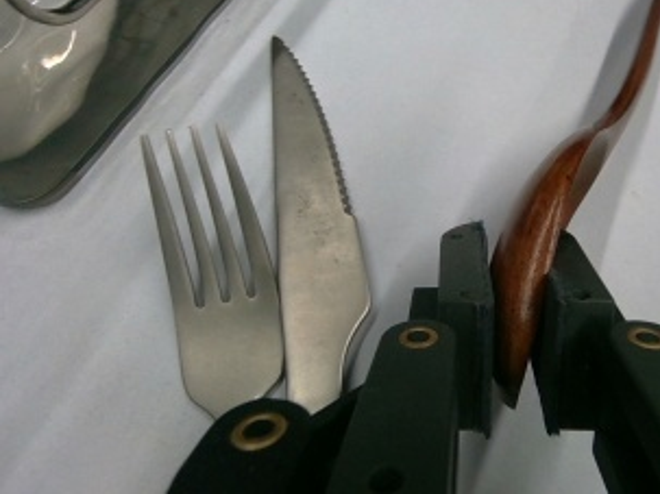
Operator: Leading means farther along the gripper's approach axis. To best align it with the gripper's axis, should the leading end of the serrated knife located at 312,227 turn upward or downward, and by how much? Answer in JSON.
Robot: {"turn": "down", "degrees": 48}
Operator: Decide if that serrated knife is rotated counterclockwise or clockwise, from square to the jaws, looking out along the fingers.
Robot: CCW
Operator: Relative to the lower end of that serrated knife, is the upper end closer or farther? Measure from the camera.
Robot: farther
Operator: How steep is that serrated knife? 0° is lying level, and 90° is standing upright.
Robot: 0 deg
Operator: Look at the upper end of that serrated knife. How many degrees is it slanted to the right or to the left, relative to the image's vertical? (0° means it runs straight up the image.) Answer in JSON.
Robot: {"direction": "left", "degrees": 7}
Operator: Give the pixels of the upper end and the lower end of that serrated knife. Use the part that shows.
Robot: 289,40 and 335,408
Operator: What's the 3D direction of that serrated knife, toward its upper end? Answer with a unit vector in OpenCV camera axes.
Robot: (-0.12, -0.90, 0.42)
